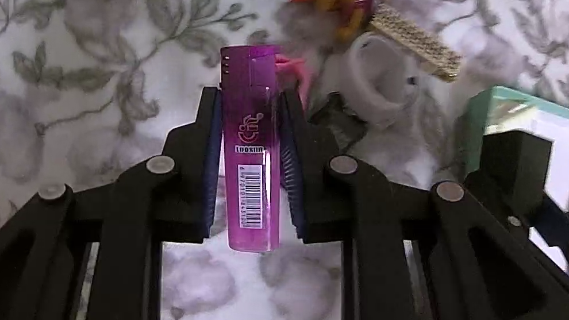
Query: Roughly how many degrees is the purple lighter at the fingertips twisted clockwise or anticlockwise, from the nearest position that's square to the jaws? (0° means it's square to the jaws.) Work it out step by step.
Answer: Ends: upper column 251, row 45; lower column 252, row 251
Axis, lower to upper (right, down, forward): [0.01, -0.94, -0.33]
Fingers: [-0.11, -0.64, 0.76]
Result: 1° anticlockwise
